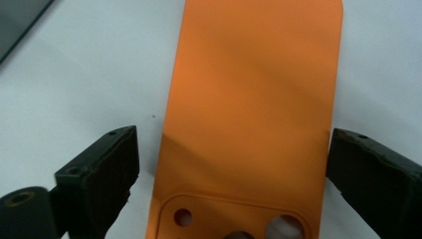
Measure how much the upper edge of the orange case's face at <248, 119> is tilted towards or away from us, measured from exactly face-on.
Away by 4°.
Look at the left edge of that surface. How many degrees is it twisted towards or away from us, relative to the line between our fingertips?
Towards by 1°.
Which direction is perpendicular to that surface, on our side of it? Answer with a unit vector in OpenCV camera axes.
x=0.02, y=-0.07, z=-1.00
